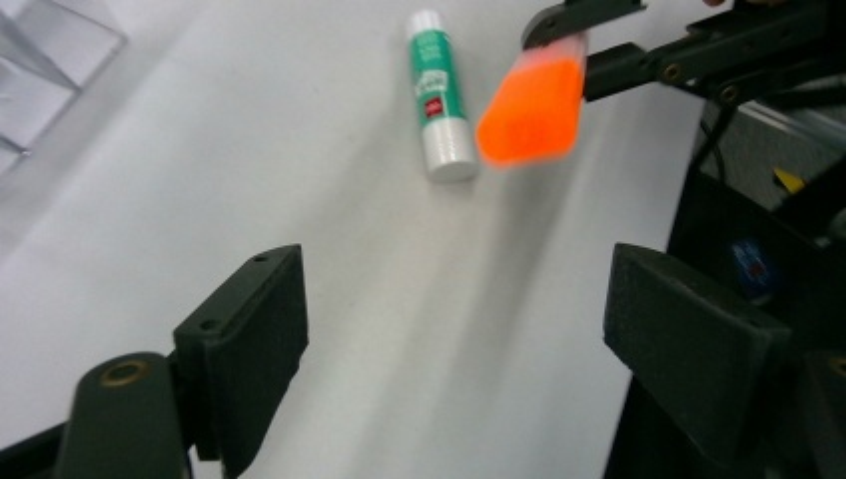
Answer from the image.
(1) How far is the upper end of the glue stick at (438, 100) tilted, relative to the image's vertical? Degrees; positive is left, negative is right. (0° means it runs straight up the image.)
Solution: 11
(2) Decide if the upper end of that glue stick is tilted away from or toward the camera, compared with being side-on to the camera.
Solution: away
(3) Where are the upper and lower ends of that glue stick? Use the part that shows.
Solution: (421, 11) and (454, 182)
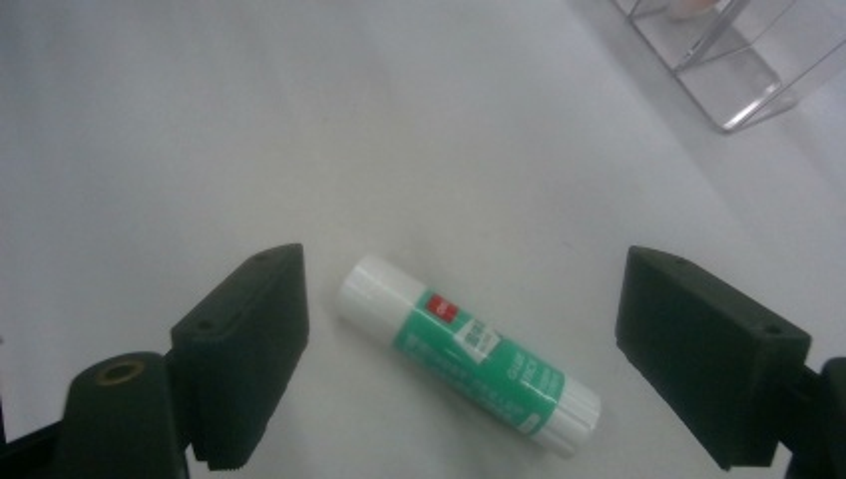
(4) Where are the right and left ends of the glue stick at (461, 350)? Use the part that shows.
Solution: (590, 436) and (347, 274)
